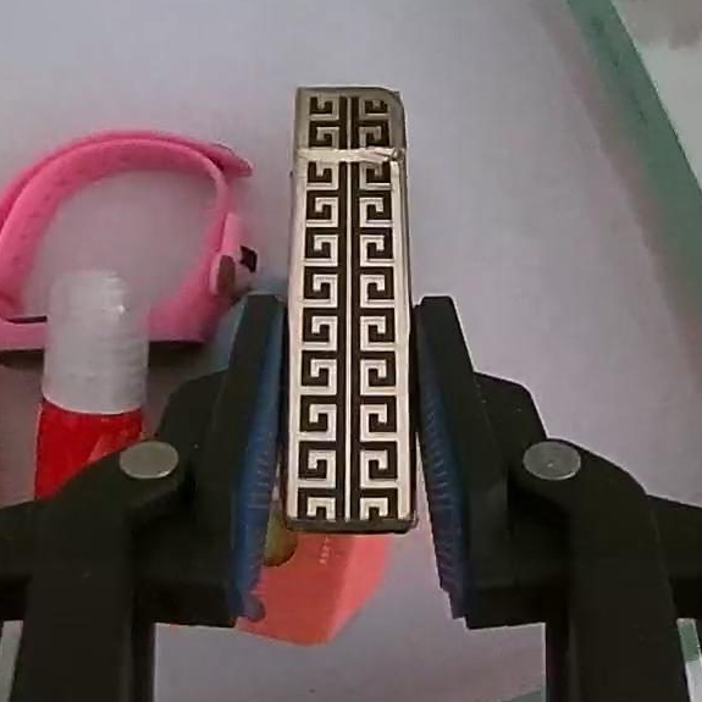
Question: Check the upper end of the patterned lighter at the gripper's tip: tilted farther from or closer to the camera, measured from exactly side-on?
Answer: farther

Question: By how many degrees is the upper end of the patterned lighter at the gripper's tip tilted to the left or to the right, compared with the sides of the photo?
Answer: 0°

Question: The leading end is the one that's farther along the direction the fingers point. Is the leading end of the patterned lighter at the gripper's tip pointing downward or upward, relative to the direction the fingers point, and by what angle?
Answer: 42° up

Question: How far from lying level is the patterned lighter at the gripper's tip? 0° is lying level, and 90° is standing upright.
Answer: 13°

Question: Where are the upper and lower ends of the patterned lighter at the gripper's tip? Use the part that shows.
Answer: (349, 87) and (346, 533)

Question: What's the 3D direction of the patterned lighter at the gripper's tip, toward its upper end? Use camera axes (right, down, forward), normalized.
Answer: x=0.00, y=-0.96, z=0.26

